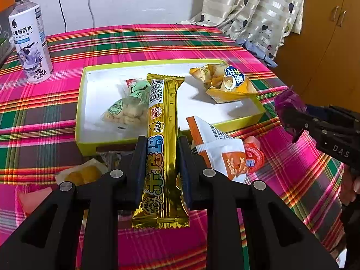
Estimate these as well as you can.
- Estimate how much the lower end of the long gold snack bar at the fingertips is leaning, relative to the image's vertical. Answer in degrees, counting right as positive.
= -1
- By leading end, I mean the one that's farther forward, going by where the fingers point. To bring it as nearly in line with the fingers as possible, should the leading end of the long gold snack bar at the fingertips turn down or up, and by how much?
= turn it 40 degrees down
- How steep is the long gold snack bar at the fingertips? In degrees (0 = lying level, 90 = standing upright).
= 12 degrees
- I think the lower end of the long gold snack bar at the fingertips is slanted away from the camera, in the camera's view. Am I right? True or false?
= false
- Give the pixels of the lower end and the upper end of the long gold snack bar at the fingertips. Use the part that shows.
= (159, 229) and (163, 73)
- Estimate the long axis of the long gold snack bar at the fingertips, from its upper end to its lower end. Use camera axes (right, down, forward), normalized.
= (0.03, 0.93, -0.38)
